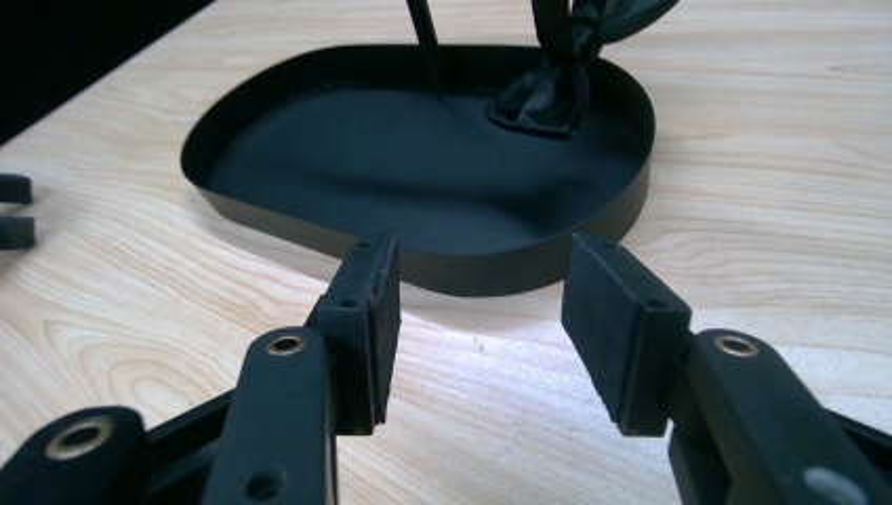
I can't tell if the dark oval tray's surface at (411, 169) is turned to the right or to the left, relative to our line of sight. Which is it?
left

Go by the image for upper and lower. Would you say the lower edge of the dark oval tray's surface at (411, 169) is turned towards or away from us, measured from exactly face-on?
towards

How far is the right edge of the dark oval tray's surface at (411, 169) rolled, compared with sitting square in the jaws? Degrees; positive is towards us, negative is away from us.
15

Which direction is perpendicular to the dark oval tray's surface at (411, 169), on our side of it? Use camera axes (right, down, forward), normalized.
x=-0.25, y=-0.62, z=-0.75

